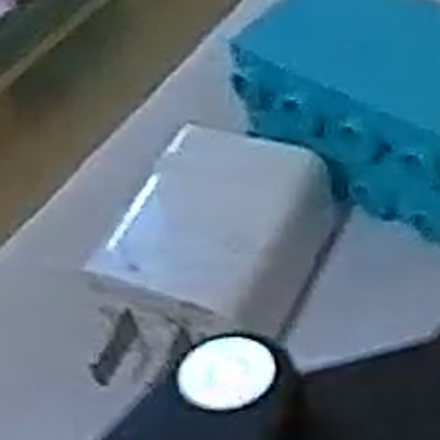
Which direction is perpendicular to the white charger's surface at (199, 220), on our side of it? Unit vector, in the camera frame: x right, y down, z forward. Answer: [-0.21, -0.72, -0.66]
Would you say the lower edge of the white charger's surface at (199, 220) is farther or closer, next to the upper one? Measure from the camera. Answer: closer
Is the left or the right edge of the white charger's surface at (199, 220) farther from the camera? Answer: left
